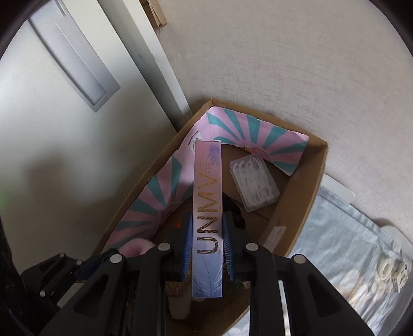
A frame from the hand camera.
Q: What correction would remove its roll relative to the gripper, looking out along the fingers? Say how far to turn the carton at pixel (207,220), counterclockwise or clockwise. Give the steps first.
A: Ends: upper (208,140); lower (206,299)
Axis, lower to upper (right, down, forward): x=0.01, y=-0.93, z=0.37
Fingers: x=0.00, y=-0.21, z=0.98
Result: Turn it CCW by 1 degree
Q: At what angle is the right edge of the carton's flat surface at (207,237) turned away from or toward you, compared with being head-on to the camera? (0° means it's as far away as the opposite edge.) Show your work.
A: Normal (right, down, forward): x=0.04, y=-0.38, z=-0.93
Result: Away by 3 degrees
